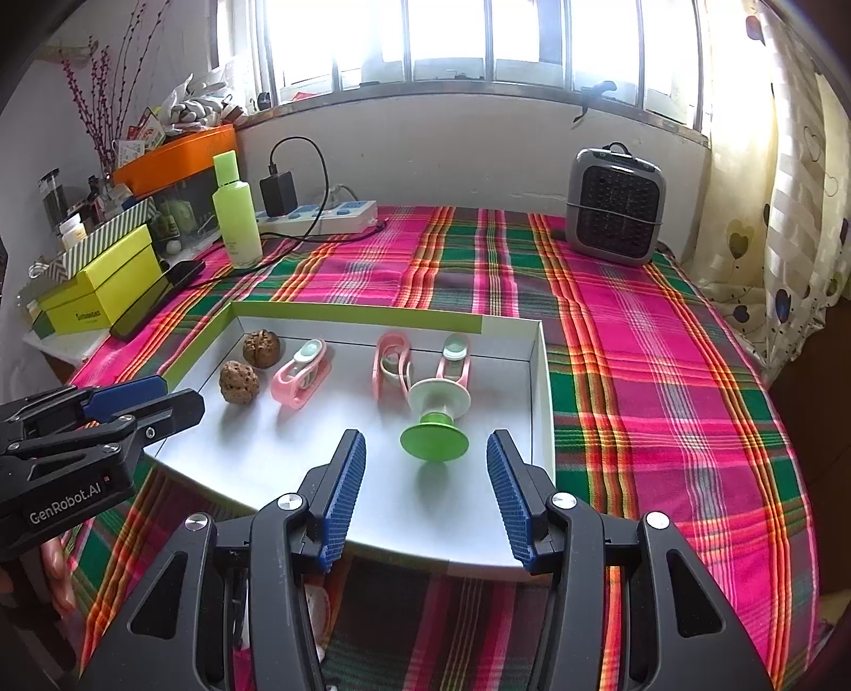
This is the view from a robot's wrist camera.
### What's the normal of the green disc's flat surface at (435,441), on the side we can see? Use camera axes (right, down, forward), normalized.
x=-0.15, y=0.60, z=-0.79

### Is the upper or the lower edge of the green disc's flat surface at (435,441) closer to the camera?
the upper edge

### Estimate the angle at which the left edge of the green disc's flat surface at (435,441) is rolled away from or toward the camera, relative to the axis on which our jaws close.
9 degrees away from the camera

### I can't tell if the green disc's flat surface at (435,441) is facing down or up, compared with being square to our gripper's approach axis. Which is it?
down

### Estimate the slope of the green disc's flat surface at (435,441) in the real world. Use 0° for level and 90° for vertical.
86 degrees

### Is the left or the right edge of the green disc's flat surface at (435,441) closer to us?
the right edge

